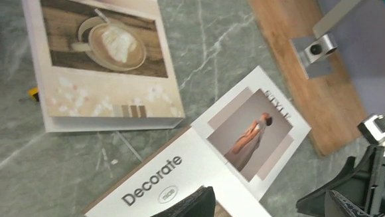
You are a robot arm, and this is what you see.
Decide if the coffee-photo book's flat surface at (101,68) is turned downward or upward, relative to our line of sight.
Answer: upward
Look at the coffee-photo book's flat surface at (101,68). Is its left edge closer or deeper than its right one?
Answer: closer
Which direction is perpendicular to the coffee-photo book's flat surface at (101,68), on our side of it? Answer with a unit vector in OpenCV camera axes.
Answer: [0.46, -0.41, -0.79]
